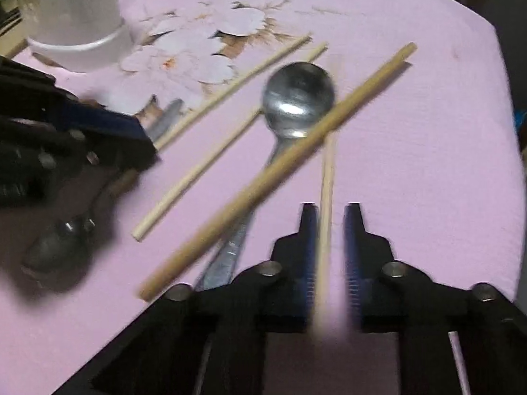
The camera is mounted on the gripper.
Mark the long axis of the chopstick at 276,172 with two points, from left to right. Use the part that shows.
139,297 and 416,46

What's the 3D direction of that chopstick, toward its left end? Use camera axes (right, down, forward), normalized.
(-0.70, 0.65, -0.29)

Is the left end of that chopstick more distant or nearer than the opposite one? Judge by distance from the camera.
Nearer.

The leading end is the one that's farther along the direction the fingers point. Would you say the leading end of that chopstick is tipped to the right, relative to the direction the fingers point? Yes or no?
Yes.

